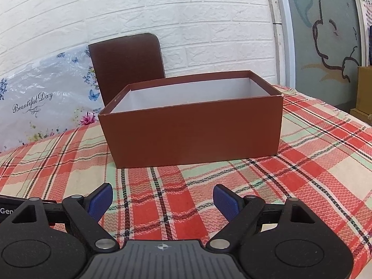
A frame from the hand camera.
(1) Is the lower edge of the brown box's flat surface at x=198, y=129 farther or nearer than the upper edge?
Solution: Farther
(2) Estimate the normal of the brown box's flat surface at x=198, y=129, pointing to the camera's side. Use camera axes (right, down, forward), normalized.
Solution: x=-0.01, y=0.54, z=-0.84
